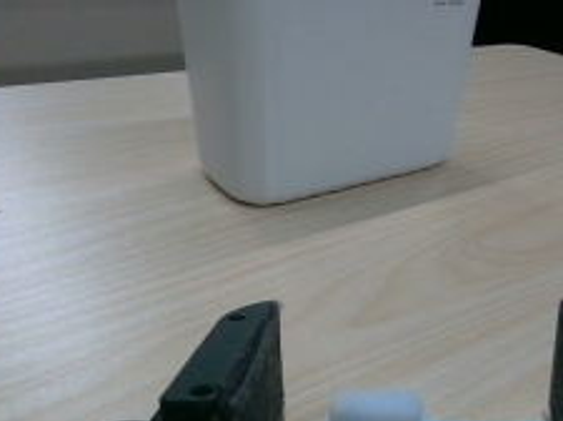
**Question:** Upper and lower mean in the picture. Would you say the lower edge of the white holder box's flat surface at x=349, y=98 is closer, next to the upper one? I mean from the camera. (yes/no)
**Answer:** no

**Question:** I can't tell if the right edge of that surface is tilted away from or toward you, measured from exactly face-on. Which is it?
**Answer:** away

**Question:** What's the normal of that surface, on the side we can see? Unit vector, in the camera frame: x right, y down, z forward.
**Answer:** x=0.49, y=0.43, z=-0.76

